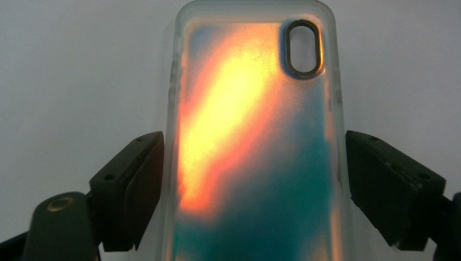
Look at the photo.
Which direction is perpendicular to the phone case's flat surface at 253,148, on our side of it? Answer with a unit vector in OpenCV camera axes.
x=-0.06, y=-0.19, z=-0.98
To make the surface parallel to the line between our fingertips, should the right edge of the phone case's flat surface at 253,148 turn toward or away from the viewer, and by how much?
Turn it away from the viewer by 3°
